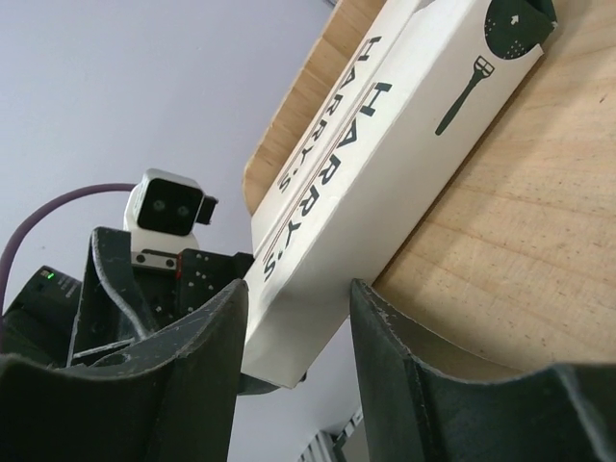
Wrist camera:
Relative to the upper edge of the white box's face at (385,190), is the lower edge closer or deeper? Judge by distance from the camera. Deeper.
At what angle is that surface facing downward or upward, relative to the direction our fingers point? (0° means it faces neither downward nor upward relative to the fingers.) 27° up.
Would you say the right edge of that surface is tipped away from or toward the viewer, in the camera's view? Away.
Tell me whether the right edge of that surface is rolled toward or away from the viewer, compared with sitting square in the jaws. Away.
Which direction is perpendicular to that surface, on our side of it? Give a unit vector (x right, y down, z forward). x=0.17, y=0.37, z=-0.91
